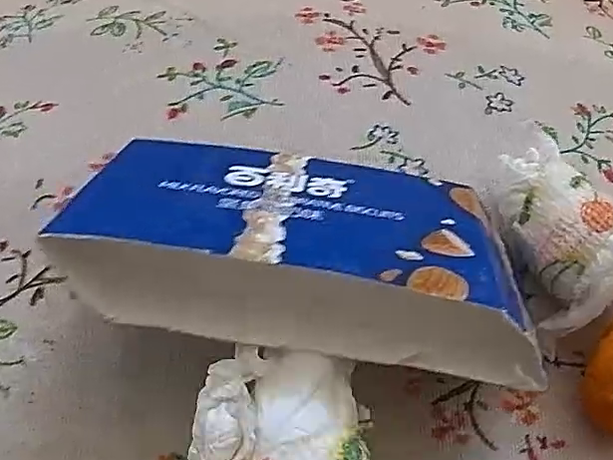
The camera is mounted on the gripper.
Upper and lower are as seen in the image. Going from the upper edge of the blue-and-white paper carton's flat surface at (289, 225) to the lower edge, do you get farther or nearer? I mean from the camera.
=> Nearer
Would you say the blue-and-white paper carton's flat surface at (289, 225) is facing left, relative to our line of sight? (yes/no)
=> No
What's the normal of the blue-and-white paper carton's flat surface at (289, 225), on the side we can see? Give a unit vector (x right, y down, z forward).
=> (0.11, -0.87, -0.49)
